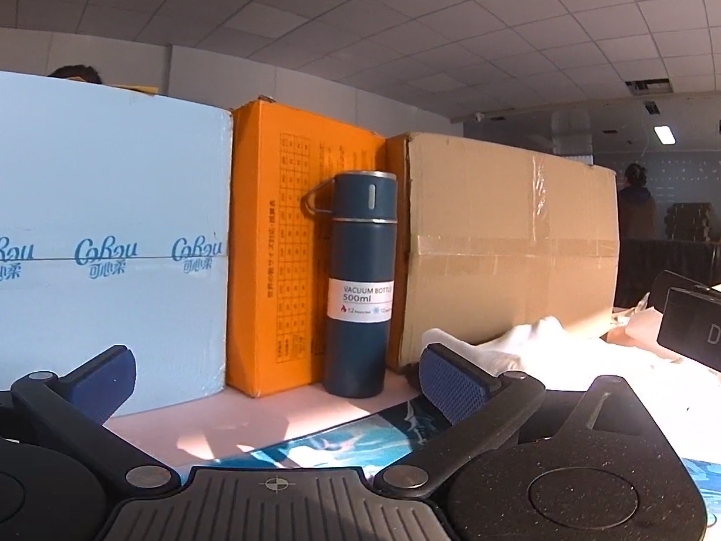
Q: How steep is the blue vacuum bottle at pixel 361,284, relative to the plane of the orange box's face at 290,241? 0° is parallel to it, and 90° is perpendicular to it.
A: 2°
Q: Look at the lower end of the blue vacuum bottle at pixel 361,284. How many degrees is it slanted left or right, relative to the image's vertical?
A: left by 4°
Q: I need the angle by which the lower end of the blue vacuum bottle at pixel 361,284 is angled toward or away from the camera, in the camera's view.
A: away from the camera by 7°
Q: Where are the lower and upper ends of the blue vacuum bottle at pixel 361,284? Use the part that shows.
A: 352,397 and 366,171
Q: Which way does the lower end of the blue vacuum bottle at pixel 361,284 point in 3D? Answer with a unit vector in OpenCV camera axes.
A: x=-0.06, y=0.99, z=0.09
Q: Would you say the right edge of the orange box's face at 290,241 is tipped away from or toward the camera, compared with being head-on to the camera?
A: away from the camera
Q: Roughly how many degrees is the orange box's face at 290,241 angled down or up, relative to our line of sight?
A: down by 1°
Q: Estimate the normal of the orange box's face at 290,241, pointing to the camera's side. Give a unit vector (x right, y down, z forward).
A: x=0.76, y=0.06, z=-0.64
